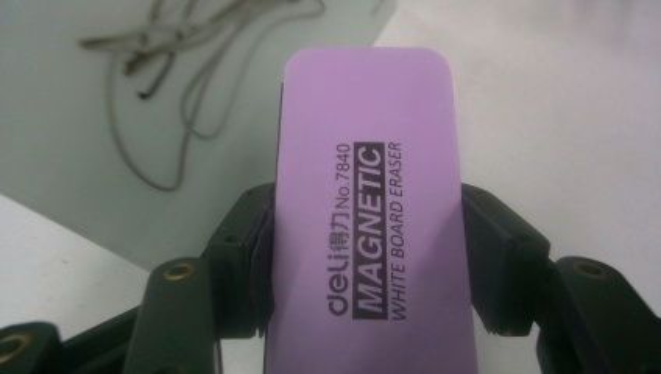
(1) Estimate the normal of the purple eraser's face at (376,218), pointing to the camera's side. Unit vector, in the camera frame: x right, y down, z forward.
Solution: (0.00, -0.23, -0.97)
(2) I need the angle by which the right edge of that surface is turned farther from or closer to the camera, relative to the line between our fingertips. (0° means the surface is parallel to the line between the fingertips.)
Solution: 0 deg
